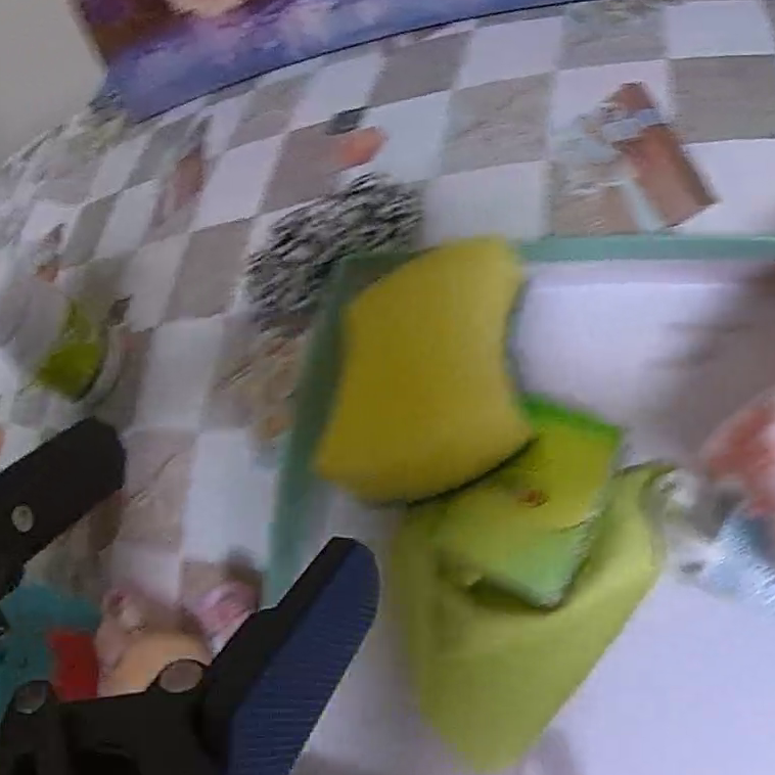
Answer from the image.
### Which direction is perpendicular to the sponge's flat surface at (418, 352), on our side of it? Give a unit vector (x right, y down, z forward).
(-0.56, -0.50, -0.66)

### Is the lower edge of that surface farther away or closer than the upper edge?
Closer.

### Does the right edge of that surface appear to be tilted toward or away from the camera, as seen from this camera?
Toward the camera.

